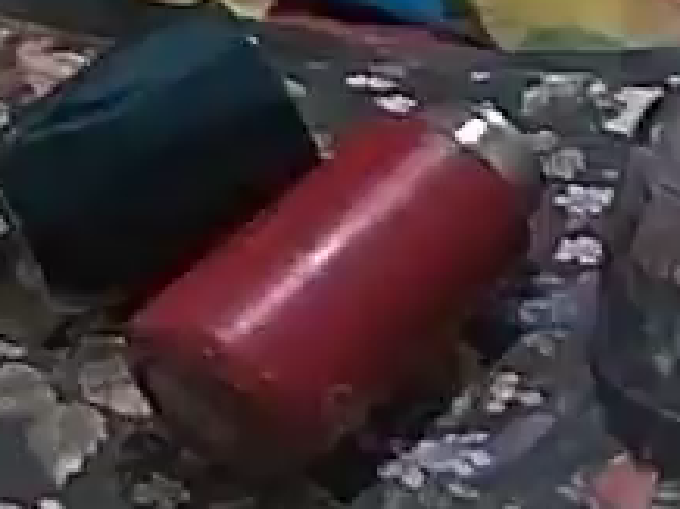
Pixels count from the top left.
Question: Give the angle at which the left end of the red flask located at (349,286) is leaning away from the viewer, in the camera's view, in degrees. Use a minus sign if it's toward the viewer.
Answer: -28

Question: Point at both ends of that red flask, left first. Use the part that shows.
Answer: (175,437) and (519,129)

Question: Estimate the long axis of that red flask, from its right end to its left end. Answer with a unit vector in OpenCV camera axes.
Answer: x=-0.64, y=0.61, z=-0.47

